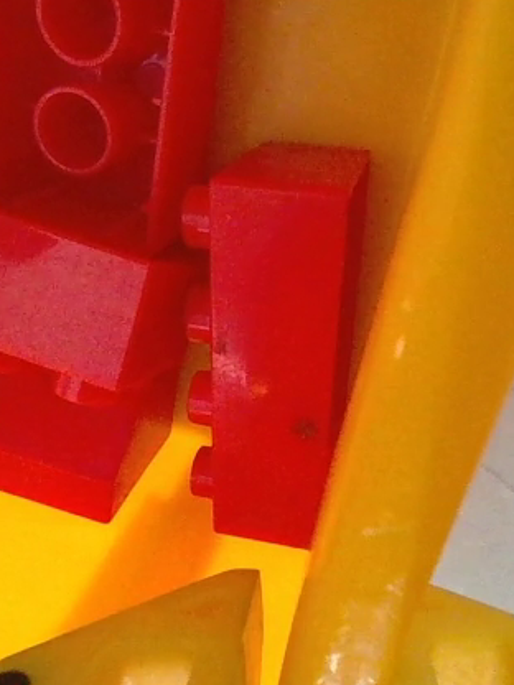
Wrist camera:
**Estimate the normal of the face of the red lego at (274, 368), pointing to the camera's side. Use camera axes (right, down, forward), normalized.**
[-0.22, 0.31, -0.92]

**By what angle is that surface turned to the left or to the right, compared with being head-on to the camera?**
left by 12 degrees

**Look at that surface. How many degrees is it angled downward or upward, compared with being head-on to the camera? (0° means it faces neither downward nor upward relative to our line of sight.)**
down by 21 degrees

